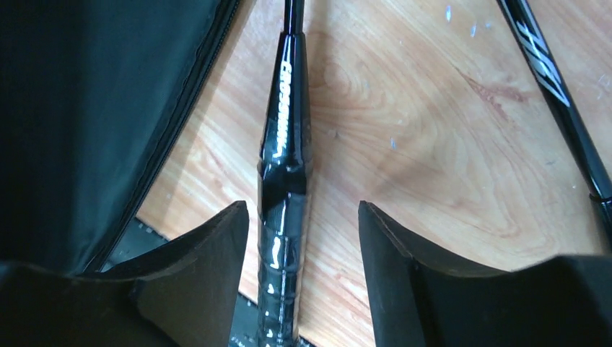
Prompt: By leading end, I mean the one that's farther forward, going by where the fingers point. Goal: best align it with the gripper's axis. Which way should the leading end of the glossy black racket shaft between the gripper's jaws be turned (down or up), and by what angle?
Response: Turn it down by 66 degrees.

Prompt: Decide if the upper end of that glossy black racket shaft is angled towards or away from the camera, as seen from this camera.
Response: Towards the camera.

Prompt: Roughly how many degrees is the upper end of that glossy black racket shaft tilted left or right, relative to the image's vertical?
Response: Right by 3 degrees.

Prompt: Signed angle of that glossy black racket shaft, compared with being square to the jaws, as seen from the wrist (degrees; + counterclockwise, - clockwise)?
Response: -5

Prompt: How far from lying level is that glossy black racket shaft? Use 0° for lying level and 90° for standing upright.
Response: 5 degrees.

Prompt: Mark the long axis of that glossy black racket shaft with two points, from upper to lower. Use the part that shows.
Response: (294, 0) and (275, 346)

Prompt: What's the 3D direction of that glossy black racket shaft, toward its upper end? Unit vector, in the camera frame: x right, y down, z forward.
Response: x=0.08, y=-0.89, z=-0.45

